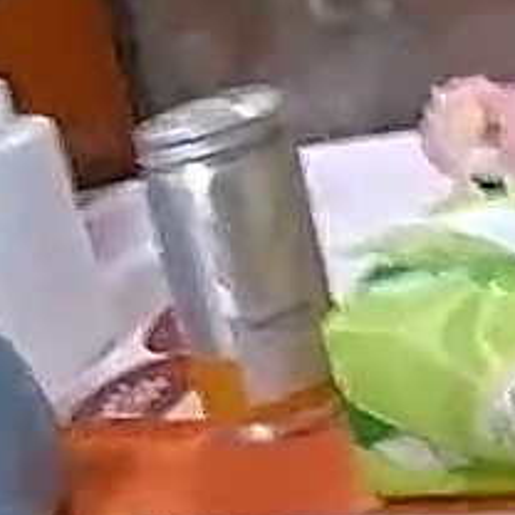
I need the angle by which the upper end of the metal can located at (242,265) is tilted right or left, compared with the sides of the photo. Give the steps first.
Ends: upper (214,95); lower (275,436)
Result: Left by 10°
